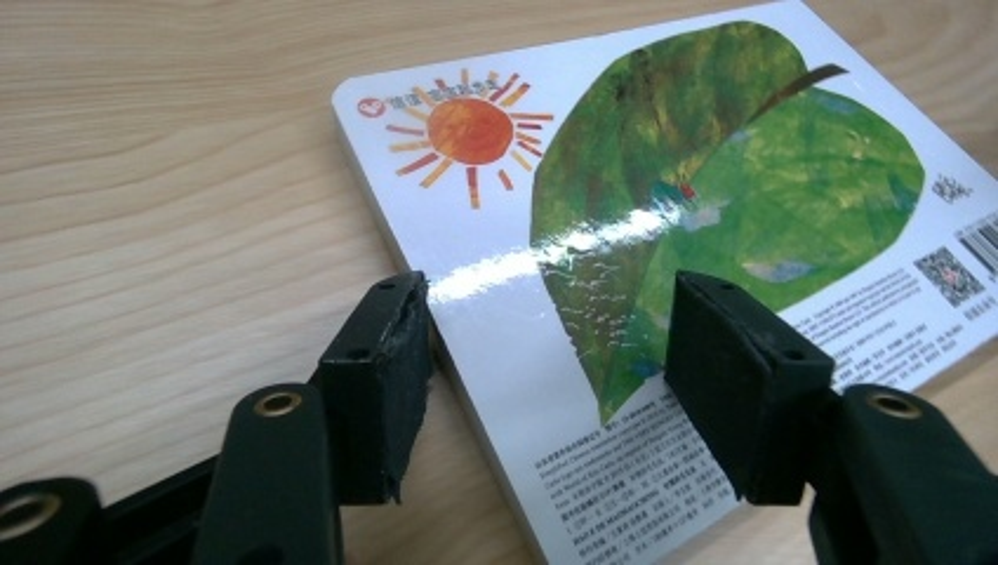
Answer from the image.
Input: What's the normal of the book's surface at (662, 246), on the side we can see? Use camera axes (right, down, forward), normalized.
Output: (0.17, -0.45, -0.88)
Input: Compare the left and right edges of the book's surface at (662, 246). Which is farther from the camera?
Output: The right edge.
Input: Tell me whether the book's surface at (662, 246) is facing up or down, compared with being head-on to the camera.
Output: Up.
